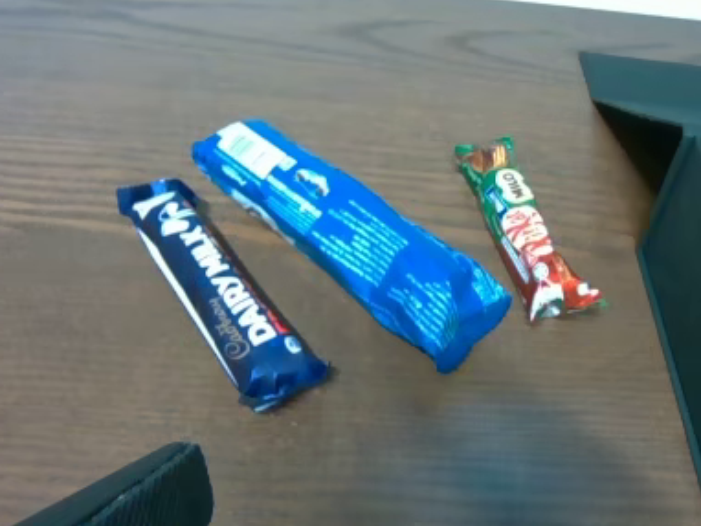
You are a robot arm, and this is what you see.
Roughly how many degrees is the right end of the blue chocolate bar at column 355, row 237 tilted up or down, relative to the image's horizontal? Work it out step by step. Ends: right column 487, row 339; left column 210, row 125
Result: 38° down
